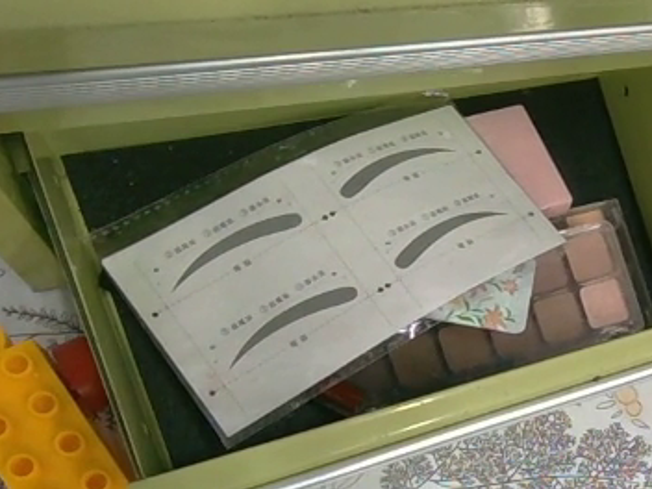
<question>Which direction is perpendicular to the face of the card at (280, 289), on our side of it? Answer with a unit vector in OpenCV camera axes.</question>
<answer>x=-0.14, y=-0.47, z=-0.87</answer>
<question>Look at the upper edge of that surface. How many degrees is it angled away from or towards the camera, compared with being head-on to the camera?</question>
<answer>25 degrees away.</answer>
